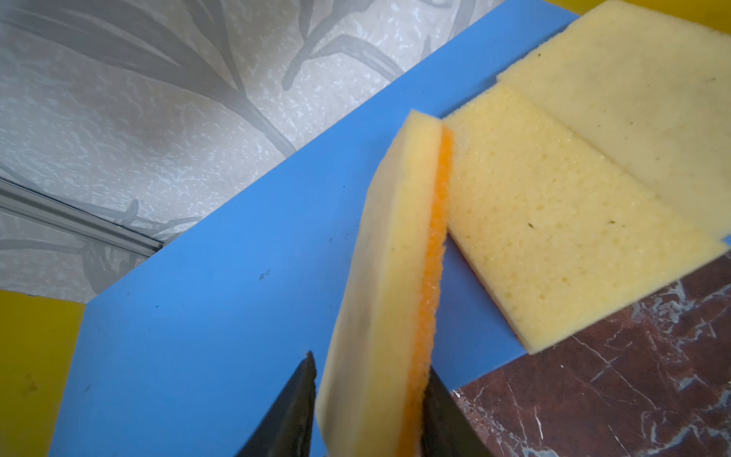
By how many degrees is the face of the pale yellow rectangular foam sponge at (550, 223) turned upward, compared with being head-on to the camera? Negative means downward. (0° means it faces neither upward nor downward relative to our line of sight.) 25
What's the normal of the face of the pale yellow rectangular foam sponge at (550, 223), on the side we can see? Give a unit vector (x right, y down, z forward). [-0.36, -0.39, -0.84]
